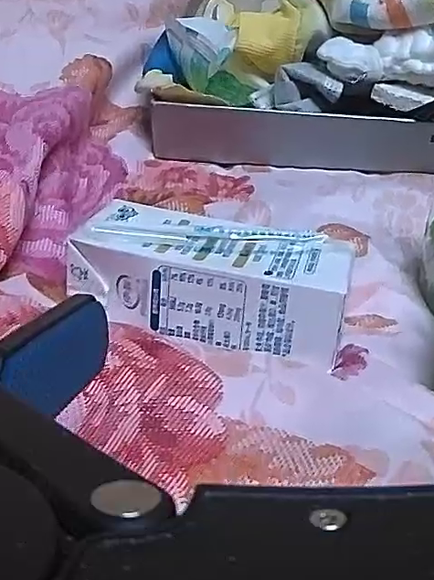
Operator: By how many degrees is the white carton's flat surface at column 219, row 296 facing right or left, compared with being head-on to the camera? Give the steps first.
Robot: Normal (right, down, forward): [-0.24, 0.35, -0.90]
Result: left by 15°
